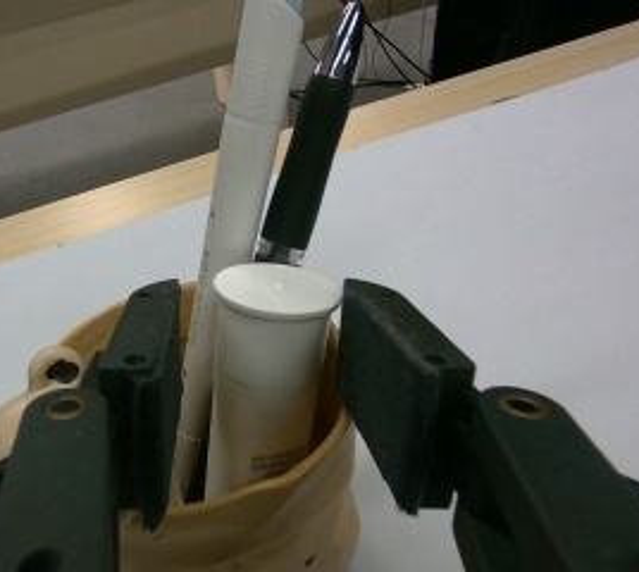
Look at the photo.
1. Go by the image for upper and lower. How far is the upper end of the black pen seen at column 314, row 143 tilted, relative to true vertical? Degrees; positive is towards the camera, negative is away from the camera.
-31
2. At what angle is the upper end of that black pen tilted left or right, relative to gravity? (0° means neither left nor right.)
Right by 24°
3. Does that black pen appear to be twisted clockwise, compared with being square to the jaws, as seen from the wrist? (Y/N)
Y
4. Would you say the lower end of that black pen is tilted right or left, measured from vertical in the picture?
Left
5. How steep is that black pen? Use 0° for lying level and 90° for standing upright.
53°
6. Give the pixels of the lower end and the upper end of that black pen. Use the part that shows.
column 275, row 267 and column 359, row 1
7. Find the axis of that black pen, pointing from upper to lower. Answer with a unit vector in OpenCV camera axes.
[-0.31, 0.93, 0.17]
